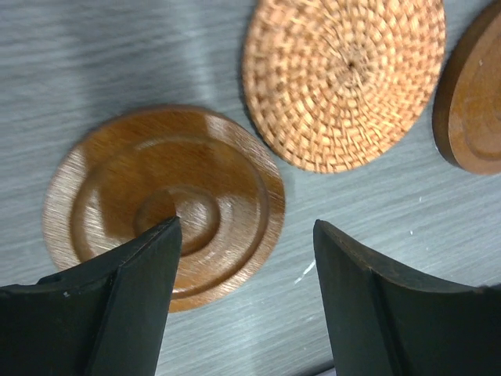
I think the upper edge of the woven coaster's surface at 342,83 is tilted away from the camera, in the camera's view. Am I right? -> no
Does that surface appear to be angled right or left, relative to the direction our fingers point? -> right
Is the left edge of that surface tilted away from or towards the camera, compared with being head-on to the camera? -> towards
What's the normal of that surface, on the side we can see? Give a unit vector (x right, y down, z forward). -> [0.30, 0.42, -0.86]
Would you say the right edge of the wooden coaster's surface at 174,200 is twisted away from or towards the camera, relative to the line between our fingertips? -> away
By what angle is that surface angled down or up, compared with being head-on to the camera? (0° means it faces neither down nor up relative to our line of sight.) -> 26 deg down
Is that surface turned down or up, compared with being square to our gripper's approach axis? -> up
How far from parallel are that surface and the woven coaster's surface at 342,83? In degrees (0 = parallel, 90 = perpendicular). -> 1 deg
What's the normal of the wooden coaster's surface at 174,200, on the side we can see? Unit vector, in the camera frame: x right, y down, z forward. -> [0.30, 0.40, -0.86]
